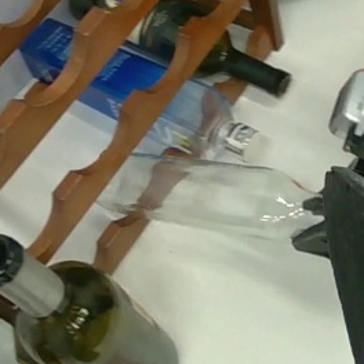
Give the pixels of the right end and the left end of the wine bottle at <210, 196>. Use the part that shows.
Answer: <322, 215> and <101, 178>
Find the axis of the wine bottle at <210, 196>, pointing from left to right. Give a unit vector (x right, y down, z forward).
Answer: x=0.79, y=0.12, z=-0.60
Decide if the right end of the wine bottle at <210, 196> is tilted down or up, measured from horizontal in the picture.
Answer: Down
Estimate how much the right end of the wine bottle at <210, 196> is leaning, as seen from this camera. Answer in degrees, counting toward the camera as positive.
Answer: 35
